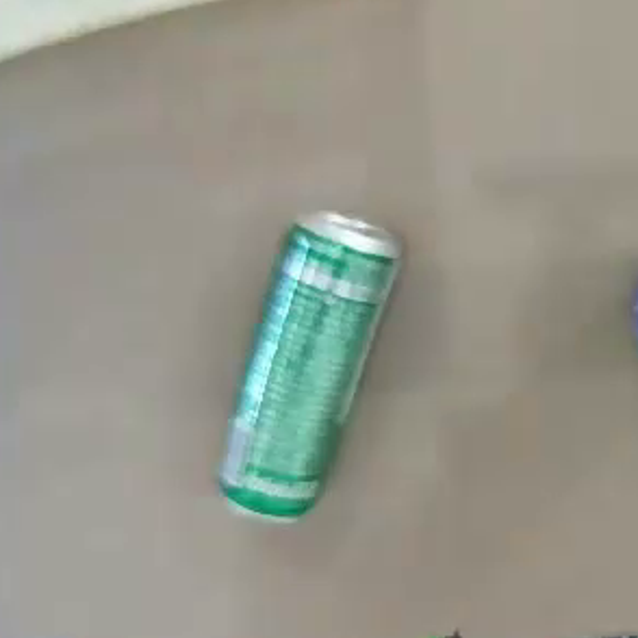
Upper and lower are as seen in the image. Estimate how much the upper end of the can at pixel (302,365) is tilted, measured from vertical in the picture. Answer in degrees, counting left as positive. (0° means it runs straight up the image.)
-17
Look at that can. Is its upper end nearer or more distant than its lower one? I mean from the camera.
Nearer
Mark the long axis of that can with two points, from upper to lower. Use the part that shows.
(352,217) and (261,516)
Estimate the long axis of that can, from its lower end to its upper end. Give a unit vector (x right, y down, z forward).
x=0.30, y=-0.93, z=-0.21
